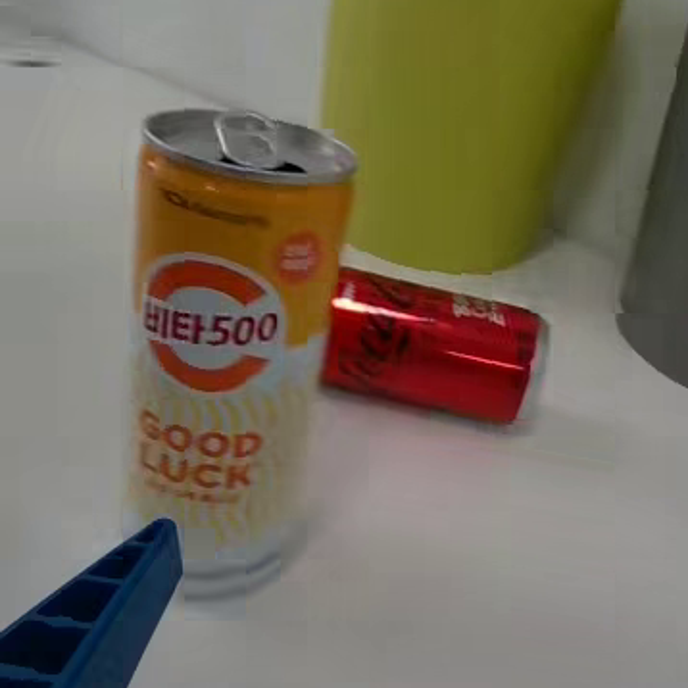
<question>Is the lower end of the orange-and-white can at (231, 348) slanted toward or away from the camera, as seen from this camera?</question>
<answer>Away.</answer>
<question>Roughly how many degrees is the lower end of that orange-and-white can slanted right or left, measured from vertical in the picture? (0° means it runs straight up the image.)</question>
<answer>Left by 2 degrees.</answer>
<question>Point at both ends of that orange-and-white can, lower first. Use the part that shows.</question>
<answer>(221, 592) and (242, 112)</answer>
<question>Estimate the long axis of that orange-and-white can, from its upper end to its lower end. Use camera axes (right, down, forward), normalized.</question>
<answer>(-0.10, 0.86, 0.50)</answer>
